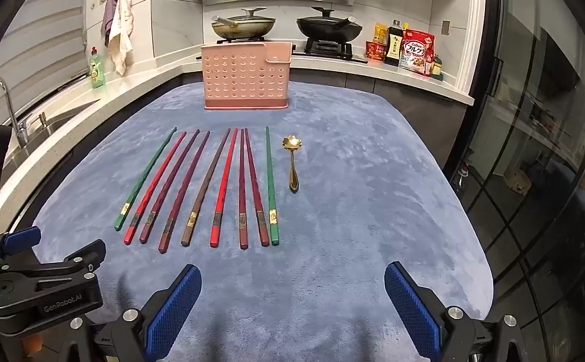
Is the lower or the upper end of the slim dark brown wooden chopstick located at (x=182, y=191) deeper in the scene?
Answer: Upper
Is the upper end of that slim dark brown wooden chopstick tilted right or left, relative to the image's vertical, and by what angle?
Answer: 22 degrees right
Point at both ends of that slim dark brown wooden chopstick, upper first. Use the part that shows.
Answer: (x=209, y=131) and (x=161, y=253)
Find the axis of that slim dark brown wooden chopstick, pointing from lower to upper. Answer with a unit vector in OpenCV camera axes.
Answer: (-0.08, -0.62, 0.78)
